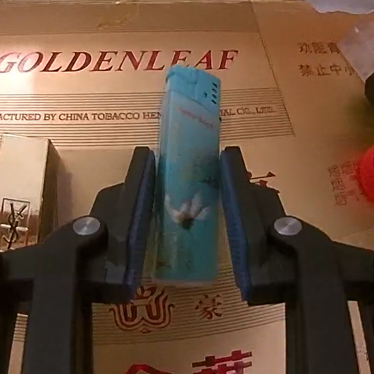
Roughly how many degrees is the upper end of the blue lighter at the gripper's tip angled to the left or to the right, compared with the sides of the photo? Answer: to the right by 3°
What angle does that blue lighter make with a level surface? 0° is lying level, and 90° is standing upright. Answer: 3°
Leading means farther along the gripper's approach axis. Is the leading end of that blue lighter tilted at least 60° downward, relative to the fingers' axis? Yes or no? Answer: no
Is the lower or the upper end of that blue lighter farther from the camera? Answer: the upper end
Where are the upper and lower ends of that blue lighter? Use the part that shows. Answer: (193, 65) and (183, 285)
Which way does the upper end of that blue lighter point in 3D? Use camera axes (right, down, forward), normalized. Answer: x=0.05, y=-0.97, z=0.26
